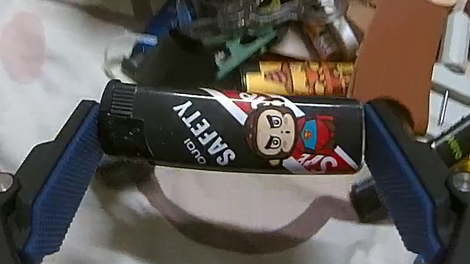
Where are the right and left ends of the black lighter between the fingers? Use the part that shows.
(364,137) and (98,118)

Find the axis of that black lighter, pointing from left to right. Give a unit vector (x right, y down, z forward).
[1.00, 0.07, 0.01]

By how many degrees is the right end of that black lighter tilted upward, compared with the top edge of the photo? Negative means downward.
-4

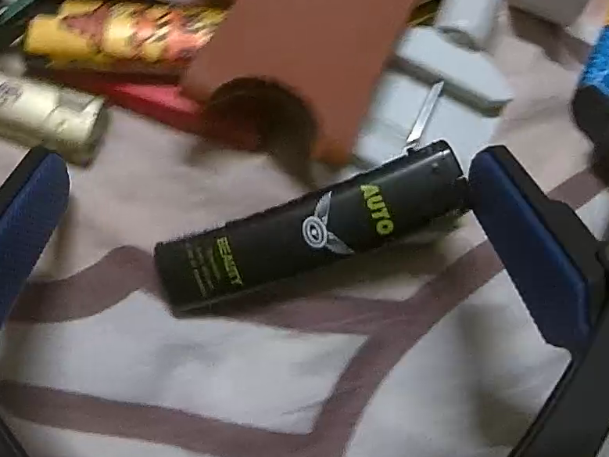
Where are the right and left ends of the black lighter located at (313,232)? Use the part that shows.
(460,168) and (161,281)

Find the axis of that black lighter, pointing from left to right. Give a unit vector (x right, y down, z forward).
[0.93, -0.36, -0.07]

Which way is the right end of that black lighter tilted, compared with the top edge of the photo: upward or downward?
up

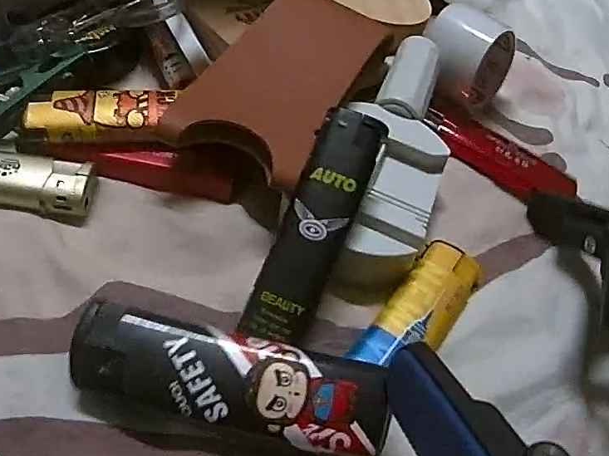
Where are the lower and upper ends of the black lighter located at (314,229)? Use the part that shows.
(263,343) and (360,112)

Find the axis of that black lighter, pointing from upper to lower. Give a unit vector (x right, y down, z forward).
[-0.38, 0.89, -0.25]

